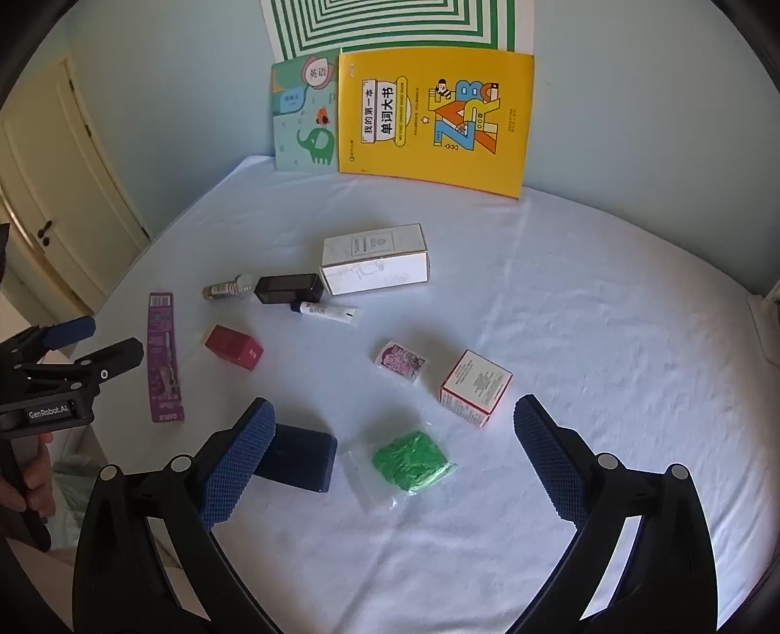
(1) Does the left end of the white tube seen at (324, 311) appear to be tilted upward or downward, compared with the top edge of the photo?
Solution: upward
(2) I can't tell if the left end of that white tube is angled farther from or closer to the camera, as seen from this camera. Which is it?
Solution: farther from the camera
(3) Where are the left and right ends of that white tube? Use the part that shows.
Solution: (291, 305) and (358, 317)
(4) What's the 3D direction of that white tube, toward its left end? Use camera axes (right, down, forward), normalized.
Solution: x=-0.98, y=-0.17, z=0.14
